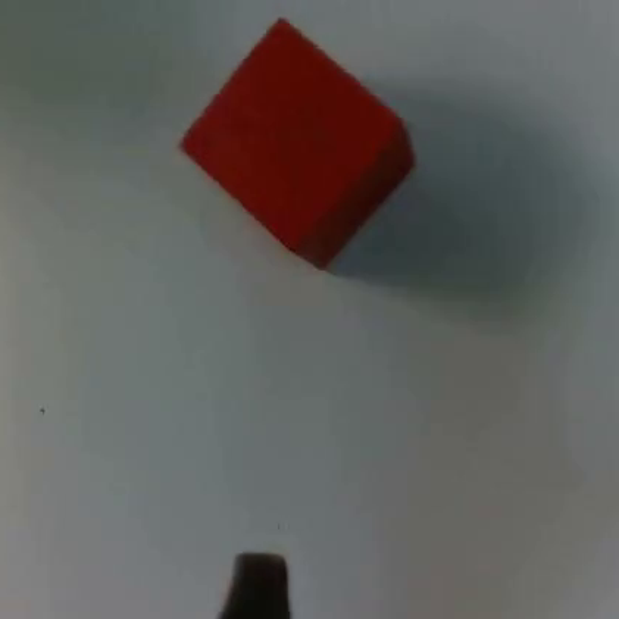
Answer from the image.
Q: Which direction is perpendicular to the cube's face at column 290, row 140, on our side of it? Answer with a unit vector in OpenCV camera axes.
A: x=-0.19, y=-0.11, z=-0.98
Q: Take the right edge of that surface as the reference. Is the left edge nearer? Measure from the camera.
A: no
